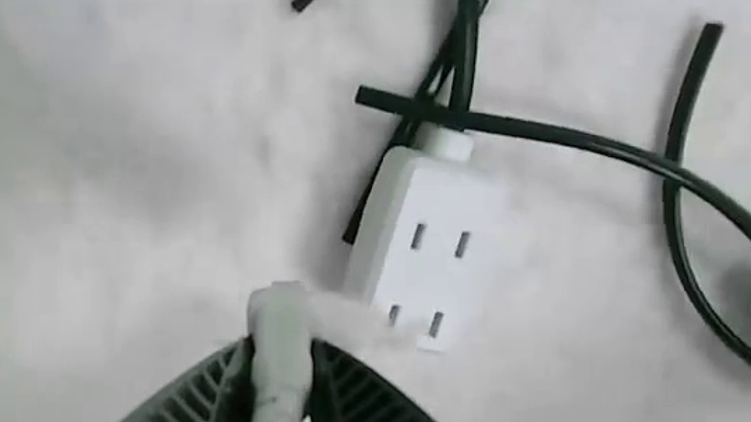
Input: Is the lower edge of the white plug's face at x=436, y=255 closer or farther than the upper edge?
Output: Farther.
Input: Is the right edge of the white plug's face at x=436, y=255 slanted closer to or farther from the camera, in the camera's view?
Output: Farther from the camera.
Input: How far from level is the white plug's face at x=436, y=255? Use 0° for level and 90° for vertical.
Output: 10 degrees.
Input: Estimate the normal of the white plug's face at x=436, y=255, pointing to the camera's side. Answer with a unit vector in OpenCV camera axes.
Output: (0.25, 0.34, -0.91)
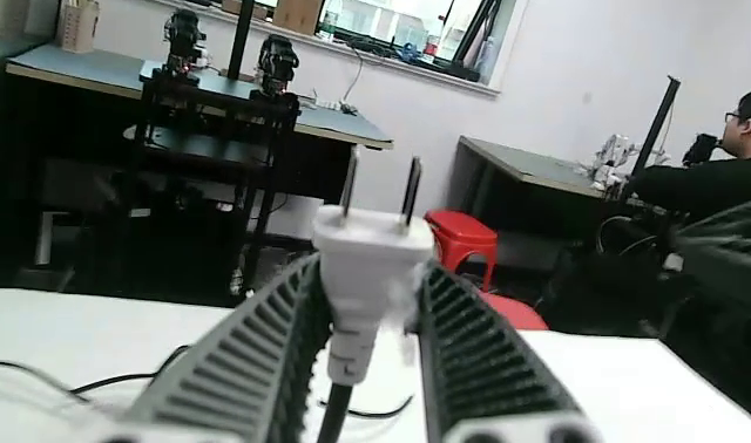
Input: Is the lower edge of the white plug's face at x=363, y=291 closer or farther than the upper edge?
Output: Farther.
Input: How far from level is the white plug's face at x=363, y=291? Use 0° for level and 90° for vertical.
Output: 80 degrees.
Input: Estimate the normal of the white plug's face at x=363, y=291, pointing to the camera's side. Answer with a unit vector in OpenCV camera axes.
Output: (-0.05, 0.48, -0.88)
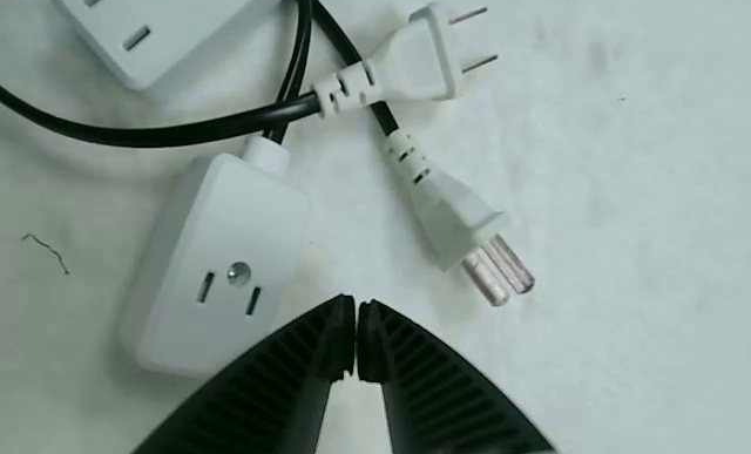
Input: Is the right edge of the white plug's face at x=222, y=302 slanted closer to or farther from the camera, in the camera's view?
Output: Farther from the camera.
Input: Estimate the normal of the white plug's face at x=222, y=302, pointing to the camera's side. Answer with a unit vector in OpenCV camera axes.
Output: (0.51, 0.06, -0.86)
